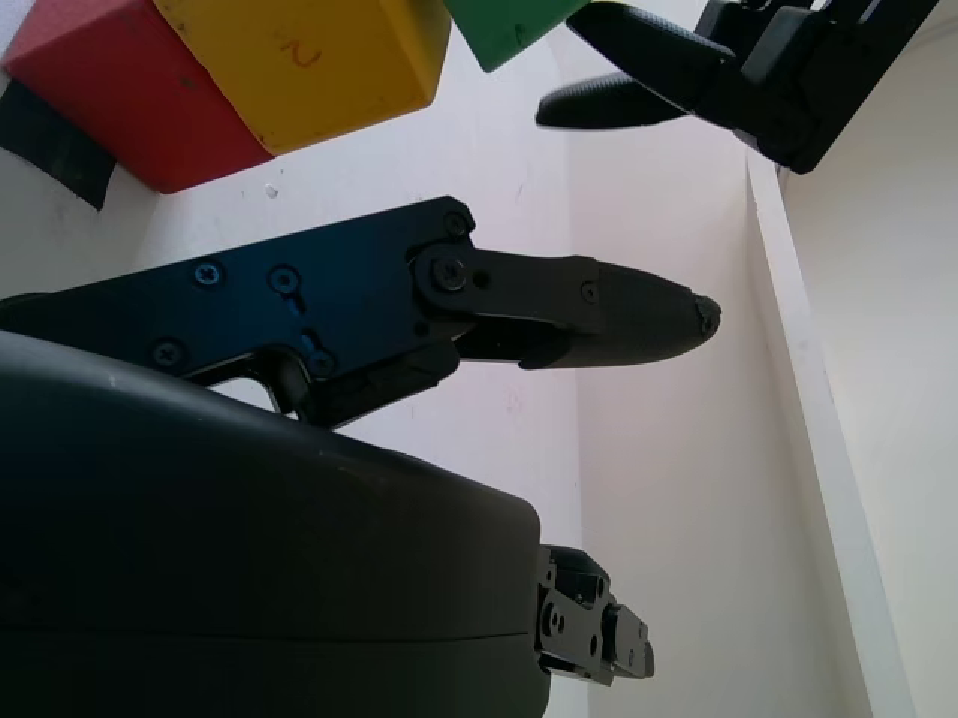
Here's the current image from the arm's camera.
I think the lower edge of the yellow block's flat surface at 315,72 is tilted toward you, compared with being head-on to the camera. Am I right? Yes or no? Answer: No
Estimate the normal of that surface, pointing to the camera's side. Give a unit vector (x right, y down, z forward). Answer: [-0.06, 0.83, -0.55]
